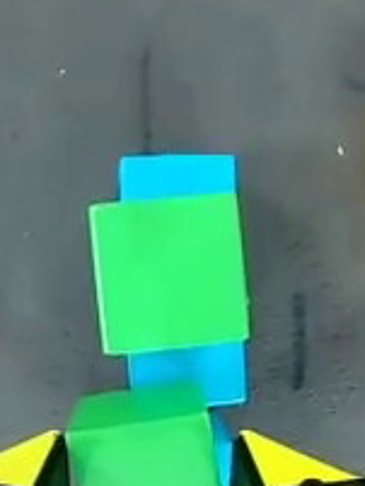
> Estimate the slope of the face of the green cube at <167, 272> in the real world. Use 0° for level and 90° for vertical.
1 degree
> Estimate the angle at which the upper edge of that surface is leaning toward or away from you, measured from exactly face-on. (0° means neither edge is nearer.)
toward by 3 degrees
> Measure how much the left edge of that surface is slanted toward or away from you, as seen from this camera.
toward by 3 degrees
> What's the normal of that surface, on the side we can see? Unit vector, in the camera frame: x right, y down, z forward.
x=0.07, y=0.00, z=-1.00
